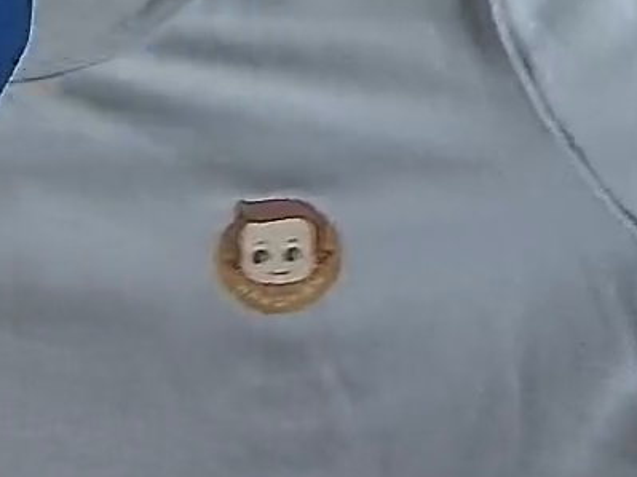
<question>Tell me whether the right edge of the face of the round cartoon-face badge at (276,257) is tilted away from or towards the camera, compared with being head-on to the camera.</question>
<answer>Towards the camera</answer>
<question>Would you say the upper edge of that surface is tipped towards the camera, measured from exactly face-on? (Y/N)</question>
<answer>N</answer>
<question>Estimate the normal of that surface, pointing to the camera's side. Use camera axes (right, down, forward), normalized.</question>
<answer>x=-0.10, y=-0.19, z=-0.98</answer>
